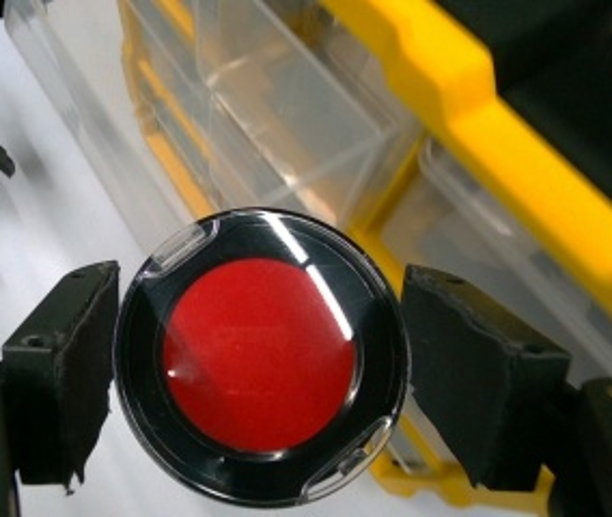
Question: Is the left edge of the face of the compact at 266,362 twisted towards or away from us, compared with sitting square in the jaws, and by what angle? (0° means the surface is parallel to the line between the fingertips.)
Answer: 0 degrees

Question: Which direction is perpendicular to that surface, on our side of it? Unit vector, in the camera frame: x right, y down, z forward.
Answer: x=0.19, y=-0.23, z=-0.95

